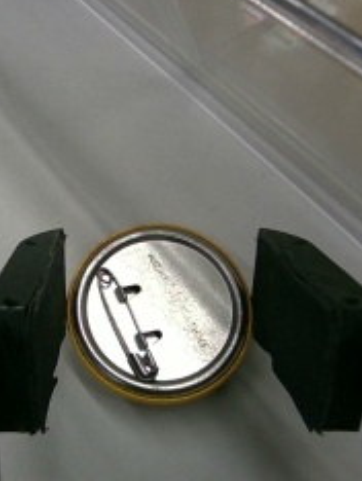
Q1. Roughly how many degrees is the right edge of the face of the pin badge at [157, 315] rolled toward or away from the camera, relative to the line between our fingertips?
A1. 1° toward.

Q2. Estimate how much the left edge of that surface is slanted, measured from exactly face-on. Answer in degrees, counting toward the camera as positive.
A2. 4

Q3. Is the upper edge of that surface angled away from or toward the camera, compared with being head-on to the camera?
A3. Away.

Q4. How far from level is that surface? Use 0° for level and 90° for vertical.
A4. 1°.

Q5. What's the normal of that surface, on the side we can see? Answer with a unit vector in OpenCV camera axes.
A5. (0.11, -0.44, -0.89)

